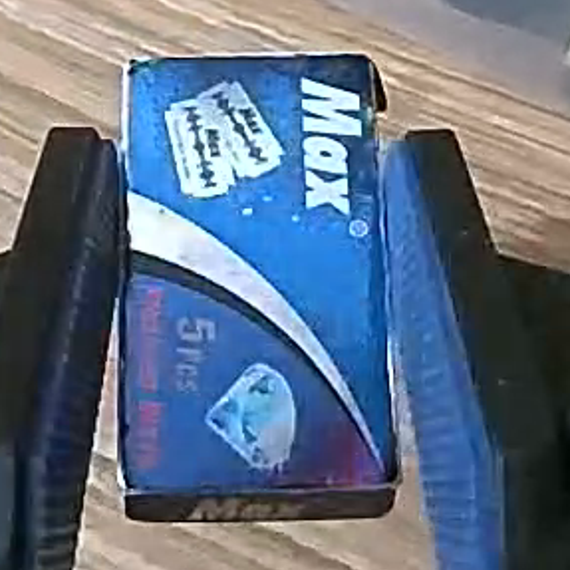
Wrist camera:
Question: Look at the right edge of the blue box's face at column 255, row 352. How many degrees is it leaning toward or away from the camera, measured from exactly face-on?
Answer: 4° away

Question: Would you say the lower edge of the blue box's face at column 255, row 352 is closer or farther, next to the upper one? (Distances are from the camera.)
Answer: closer

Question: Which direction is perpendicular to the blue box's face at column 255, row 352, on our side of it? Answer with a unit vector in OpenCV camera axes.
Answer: [0.09, -0.22, -0.97]

